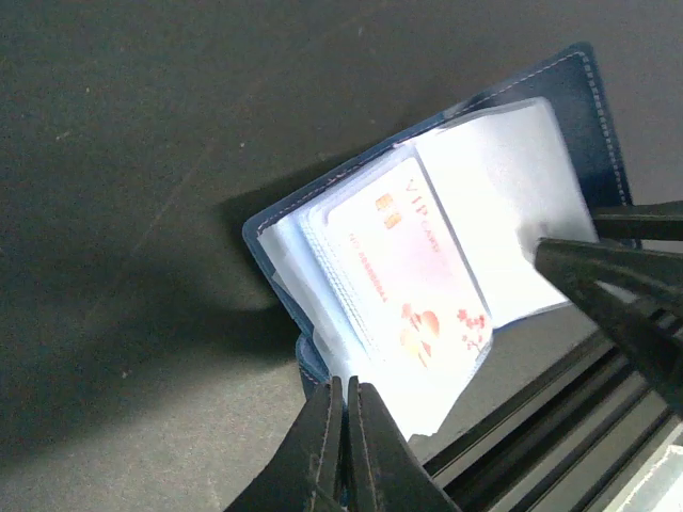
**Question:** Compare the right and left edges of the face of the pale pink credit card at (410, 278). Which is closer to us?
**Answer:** left

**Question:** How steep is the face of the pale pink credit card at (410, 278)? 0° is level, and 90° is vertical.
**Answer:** 12°

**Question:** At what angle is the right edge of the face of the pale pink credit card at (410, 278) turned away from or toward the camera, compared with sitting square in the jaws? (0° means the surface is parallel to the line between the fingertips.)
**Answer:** away by 40°

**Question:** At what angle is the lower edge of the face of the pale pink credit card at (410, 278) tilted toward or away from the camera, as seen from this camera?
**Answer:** toward by 4°

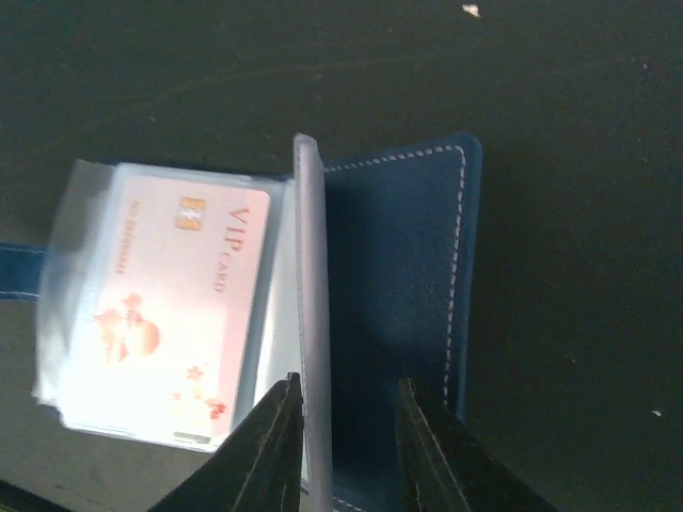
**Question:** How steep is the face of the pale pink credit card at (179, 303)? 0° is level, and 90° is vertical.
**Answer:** 4°

